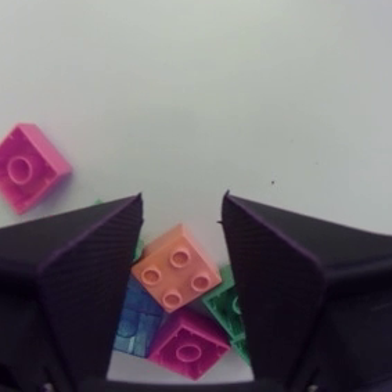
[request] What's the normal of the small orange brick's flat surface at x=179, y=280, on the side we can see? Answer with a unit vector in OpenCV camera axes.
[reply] (0.03, 0.13, -0.99)
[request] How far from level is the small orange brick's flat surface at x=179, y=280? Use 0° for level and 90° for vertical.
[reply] 5°
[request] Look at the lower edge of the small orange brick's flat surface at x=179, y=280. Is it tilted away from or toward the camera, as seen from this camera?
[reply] away from the camera
